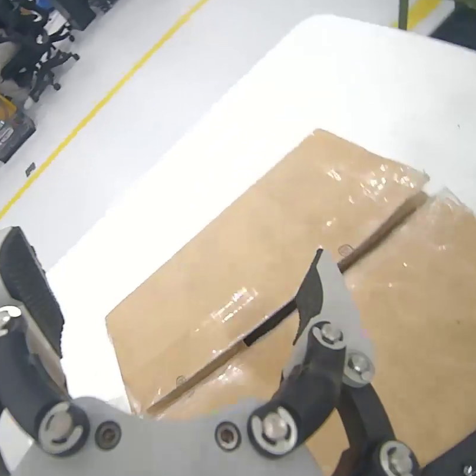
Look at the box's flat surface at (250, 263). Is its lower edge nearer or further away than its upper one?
nearer
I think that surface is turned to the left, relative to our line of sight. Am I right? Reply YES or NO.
YES
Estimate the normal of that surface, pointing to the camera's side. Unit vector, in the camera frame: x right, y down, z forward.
[-0.32, -0.37, -0.87]
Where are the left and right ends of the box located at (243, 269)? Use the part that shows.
(114, 381) and (385, 140)
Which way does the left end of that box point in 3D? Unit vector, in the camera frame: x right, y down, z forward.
[-0.73, 0.68, -0.02]
